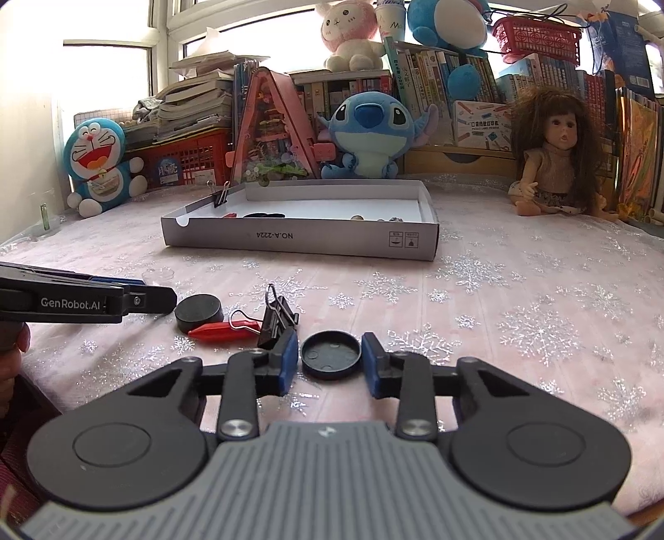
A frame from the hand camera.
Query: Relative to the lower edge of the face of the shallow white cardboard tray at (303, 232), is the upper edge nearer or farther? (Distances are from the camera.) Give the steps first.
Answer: Normal (right, down, forward): [-0.21, 0.43, -0.88]
Result: nearer
